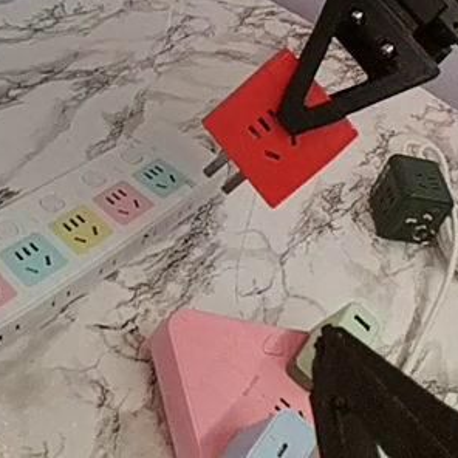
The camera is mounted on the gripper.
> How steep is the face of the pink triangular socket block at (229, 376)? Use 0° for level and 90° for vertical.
10°
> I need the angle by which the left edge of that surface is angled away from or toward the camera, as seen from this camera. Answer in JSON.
{"direction": "toward", "degrees": 27}
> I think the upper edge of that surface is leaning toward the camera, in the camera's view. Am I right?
no
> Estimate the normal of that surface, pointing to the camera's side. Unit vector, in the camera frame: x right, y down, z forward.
(0.42, -0.53, -0.74)
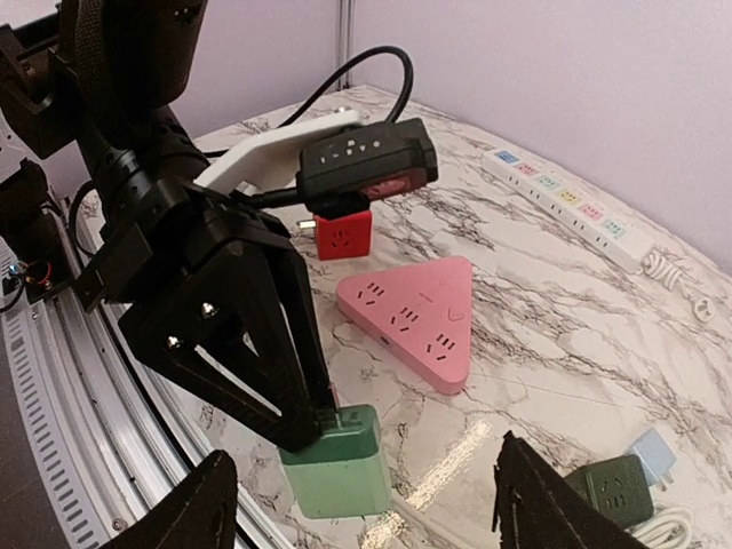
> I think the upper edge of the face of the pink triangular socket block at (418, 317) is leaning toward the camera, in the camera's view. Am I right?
no
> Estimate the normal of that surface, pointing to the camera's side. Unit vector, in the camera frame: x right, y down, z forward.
(-0.08, -0.61, -0.79)
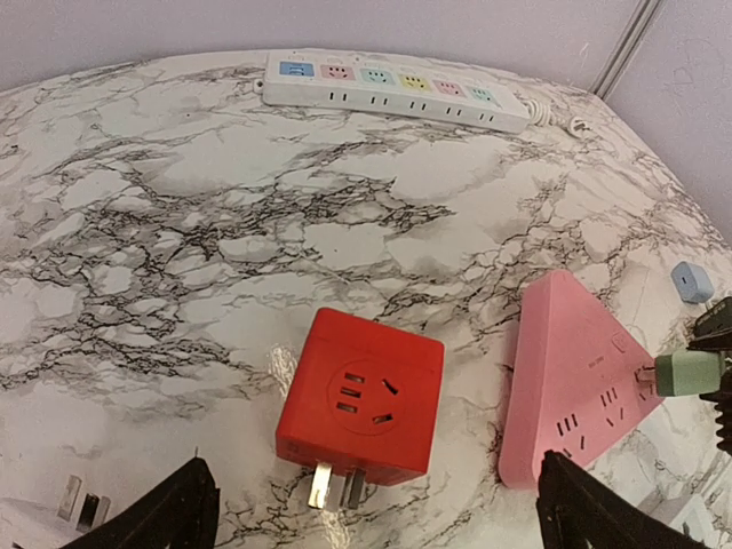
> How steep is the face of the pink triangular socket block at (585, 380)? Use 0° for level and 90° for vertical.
10°
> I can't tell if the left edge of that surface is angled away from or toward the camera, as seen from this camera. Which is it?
toward
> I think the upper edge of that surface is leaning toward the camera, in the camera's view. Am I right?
no
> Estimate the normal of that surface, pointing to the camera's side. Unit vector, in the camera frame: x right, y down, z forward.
(0.26, -0.42, -0.87)
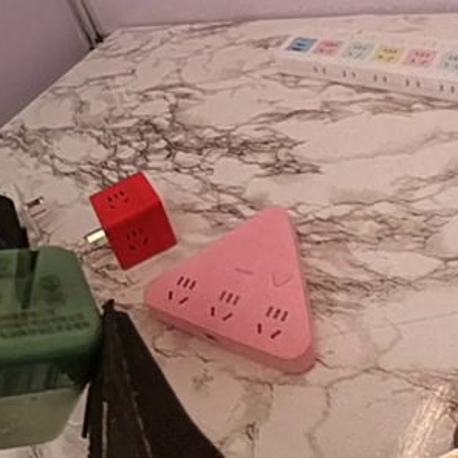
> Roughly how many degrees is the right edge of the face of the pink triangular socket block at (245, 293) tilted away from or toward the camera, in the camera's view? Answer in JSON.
{"direction": "toward", "degrees": 17}
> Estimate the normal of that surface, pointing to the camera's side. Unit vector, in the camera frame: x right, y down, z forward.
(-0.30, -0.56, -0.77)
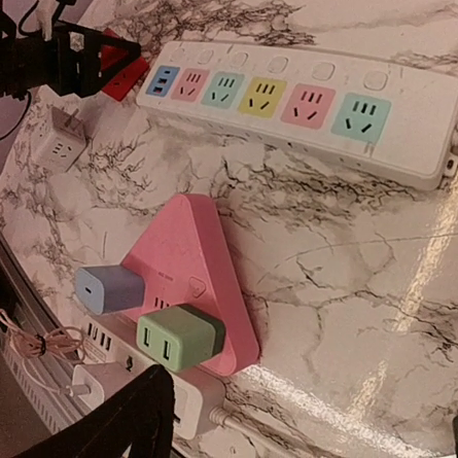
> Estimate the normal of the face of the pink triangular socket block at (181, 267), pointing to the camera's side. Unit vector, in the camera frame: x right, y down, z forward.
(-0.58, -0.01, -0.81)
